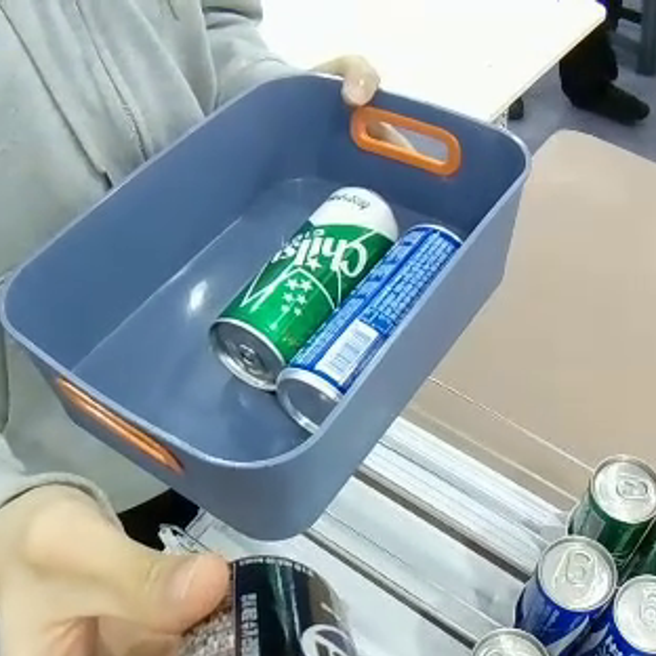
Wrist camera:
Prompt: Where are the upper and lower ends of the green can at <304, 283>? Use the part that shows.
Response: <383, 201> and <227, 367>

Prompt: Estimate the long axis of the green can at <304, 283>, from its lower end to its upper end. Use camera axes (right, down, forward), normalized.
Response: (0.56, -0.65, 0.51)

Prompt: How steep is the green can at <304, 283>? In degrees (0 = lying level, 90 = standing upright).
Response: 0°.

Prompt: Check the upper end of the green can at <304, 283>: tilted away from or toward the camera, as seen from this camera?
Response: Away.

